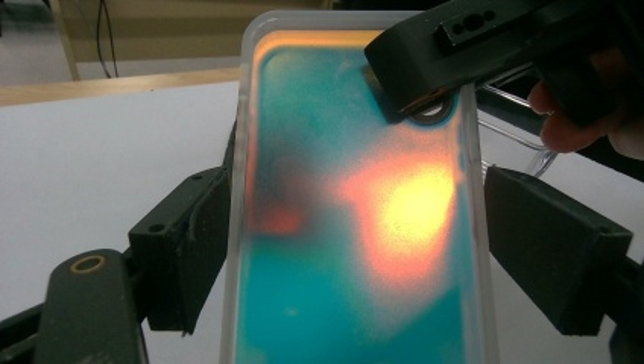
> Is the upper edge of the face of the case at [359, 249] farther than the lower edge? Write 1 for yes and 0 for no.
1
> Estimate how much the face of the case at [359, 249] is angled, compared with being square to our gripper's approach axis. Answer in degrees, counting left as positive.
3
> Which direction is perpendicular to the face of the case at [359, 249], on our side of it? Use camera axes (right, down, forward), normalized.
(-0.03, -0.35, -0.94)
